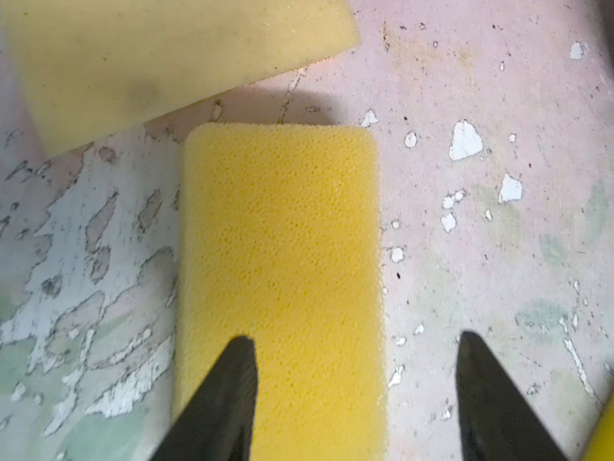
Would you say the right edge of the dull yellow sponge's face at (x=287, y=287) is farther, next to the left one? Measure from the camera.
yes
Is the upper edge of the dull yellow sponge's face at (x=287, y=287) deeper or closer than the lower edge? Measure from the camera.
closer
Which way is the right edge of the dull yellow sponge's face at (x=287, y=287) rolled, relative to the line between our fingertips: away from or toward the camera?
away
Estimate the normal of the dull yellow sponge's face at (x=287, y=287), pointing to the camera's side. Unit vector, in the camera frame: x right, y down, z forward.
[0.34, 0.08, -0.94]
